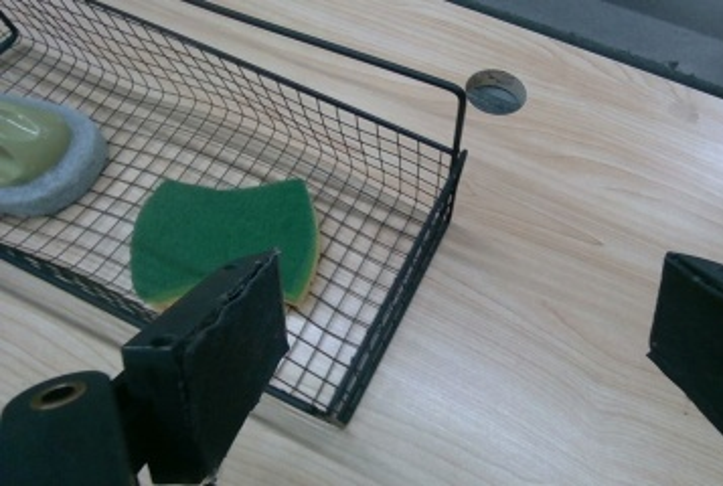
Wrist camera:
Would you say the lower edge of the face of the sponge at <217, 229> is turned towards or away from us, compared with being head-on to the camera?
Towards
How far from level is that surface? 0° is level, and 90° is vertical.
3 degrees
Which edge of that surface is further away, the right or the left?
Left
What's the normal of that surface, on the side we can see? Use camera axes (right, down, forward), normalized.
(-0.10, -0.40, -0.91)
